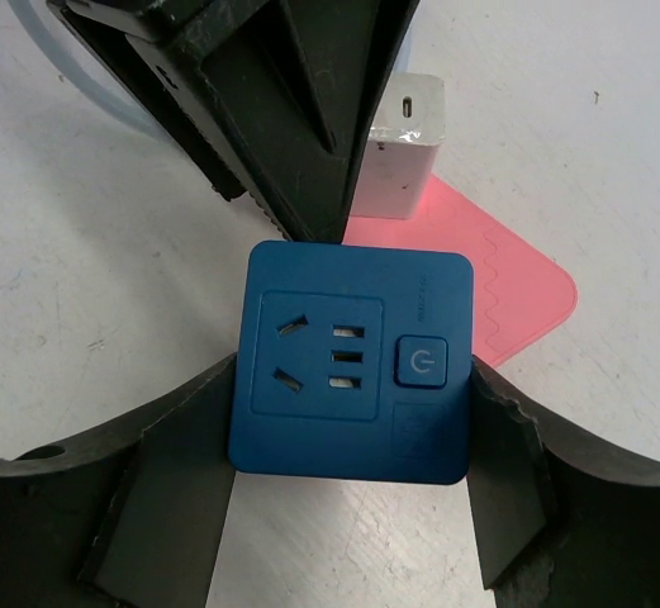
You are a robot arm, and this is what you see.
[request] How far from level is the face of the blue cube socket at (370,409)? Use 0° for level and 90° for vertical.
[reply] 16°
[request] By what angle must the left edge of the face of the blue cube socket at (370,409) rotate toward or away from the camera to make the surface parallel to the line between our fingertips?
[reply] turn it away from the camera by 2°
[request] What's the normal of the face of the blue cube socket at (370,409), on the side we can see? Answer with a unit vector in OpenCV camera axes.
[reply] x=-0.05, y=-0.29, z=-0.96
